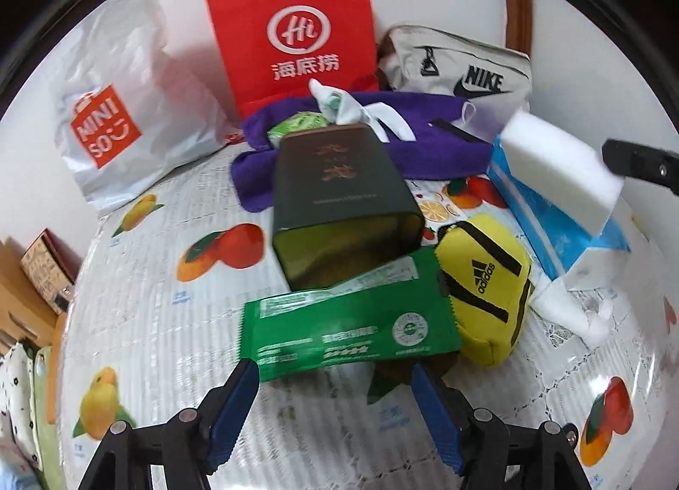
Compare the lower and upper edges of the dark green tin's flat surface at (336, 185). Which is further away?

Upper.

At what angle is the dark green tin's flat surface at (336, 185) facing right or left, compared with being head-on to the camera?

Left by 8°.

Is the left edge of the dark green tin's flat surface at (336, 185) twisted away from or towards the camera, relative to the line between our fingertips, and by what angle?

Away by 5°.

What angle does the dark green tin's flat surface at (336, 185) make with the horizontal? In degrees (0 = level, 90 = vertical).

1°.

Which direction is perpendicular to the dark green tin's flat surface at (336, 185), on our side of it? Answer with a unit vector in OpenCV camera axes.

[-0.07, -0.66, -0.75]

